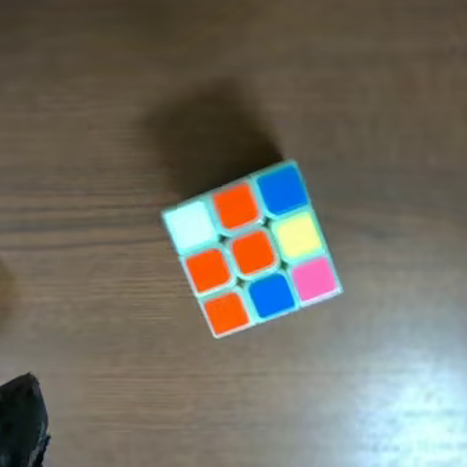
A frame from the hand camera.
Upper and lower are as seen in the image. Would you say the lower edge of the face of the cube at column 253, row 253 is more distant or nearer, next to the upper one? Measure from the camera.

more distant

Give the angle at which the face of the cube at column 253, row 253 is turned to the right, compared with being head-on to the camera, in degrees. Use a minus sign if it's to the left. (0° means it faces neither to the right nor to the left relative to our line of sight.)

0

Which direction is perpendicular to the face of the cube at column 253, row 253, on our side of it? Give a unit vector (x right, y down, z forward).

x=-0.04, y=0.16, z=-0.99

